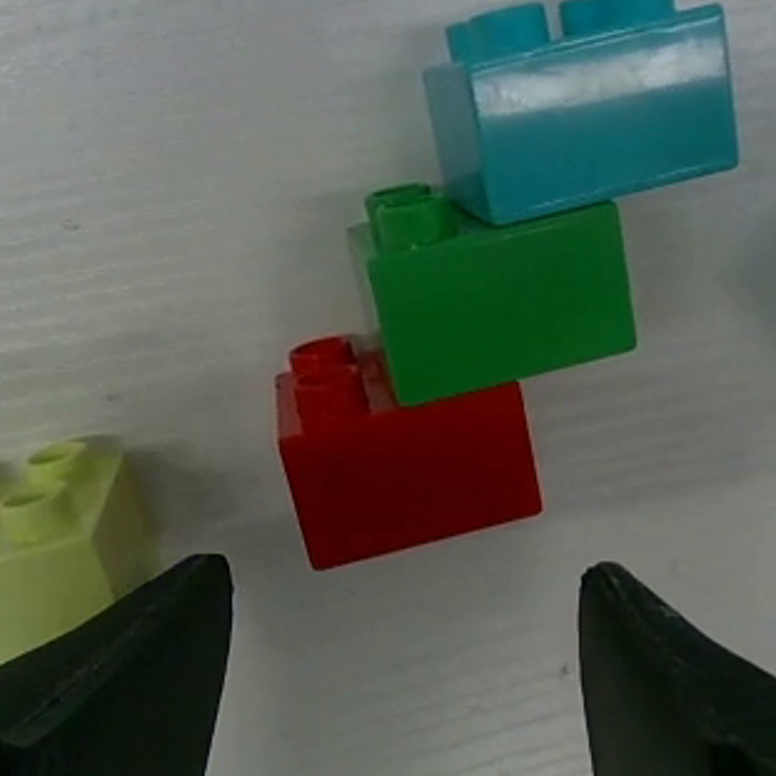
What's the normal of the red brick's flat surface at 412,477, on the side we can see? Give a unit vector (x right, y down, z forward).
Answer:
[0.09, 0.30, -0.95]
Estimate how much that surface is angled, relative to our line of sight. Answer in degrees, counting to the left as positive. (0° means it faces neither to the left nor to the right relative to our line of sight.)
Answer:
-7
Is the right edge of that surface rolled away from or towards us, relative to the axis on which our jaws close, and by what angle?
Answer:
away by 8 degrees
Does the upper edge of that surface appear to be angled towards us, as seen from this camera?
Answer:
yes
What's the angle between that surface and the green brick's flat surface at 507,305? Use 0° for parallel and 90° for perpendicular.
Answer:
4 degrees
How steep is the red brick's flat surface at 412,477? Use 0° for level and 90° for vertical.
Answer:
2 degrees
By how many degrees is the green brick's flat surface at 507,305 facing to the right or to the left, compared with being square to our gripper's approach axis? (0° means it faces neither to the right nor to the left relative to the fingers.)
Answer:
right by 6 degrees
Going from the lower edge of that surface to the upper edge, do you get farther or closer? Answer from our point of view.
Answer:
closer
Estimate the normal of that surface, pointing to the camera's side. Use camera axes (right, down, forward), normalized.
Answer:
[0.04, 0.25, -0.97]
